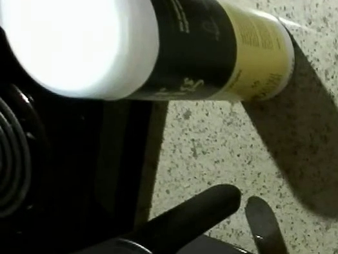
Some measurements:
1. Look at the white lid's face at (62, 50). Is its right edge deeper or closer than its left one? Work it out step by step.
Normal (right, down, forward): [-0.58, 0.04, -0.82]
Result: Closer
